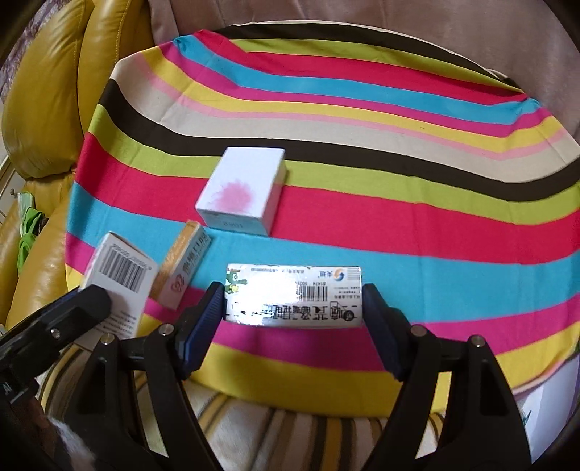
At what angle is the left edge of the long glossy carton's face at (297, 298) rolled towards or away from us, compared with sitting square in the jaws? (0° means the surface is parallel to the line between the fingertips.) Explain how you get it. Normal (right, down, forward): x=-0.07, y=-0.34, z=-0.94
Line between the fingertips: x=1.00, y=0.00, z=-0.01
Result: away by 4°
